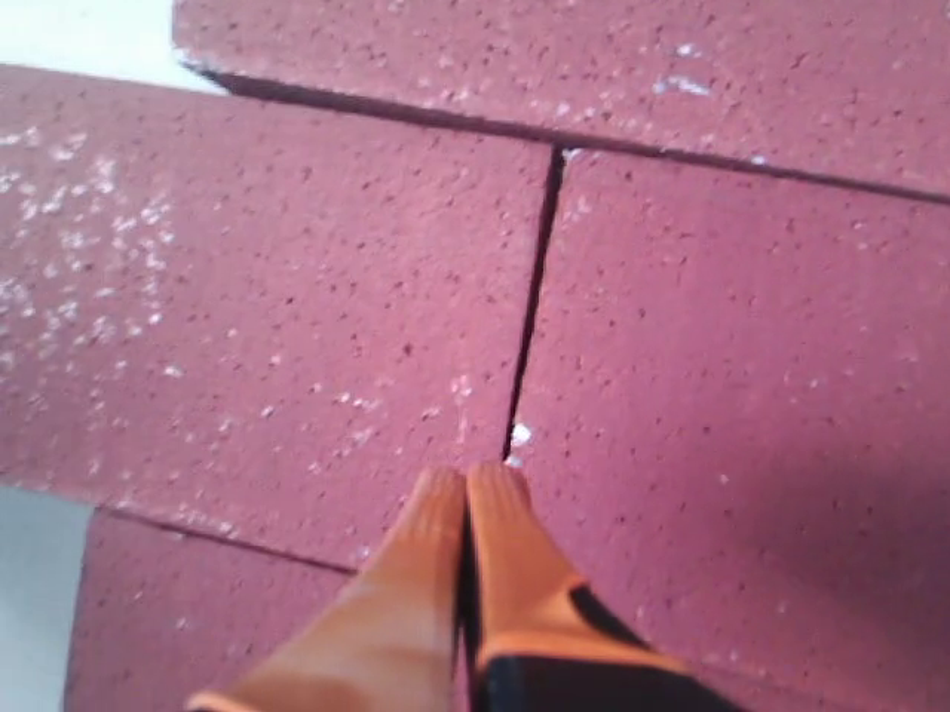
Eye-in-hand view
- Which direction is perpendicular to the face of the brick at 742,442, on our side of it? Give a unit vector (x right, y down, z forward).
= x=-0.16, y=0.09, z=-0.98
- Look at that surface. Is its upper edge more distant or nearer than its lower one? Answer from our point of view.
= Nearer.
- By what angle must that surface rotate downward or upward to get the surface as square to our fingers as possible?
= Turn it 18° down.
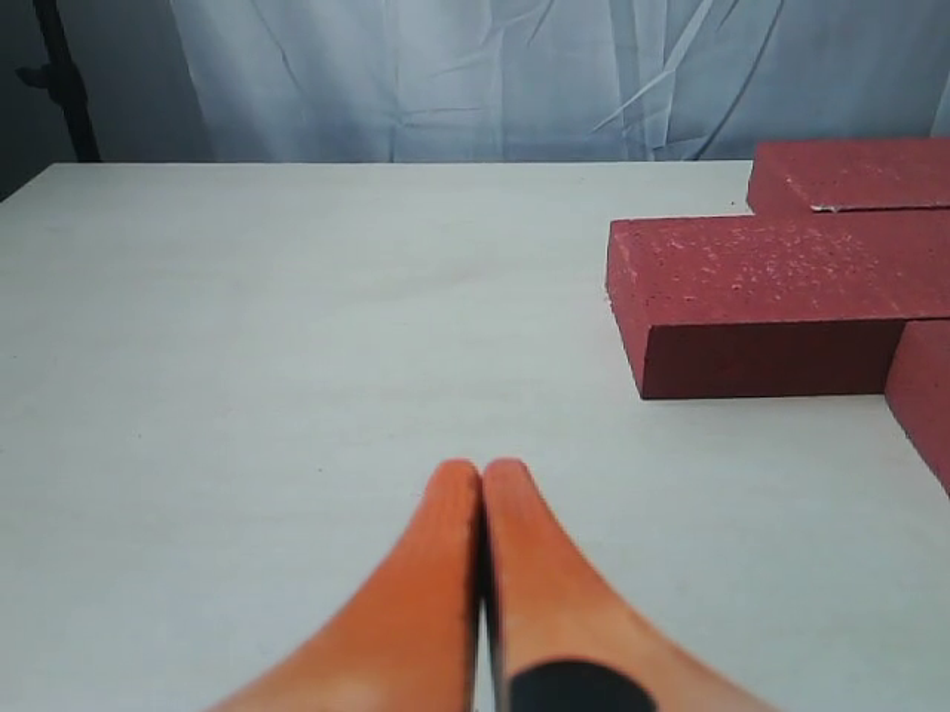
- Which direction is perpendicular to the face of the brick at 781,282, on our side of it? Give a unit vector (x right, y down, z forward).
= x=-0.02, y=-0.80, z=-0.60
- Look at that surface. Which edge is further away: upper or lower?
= Upper.
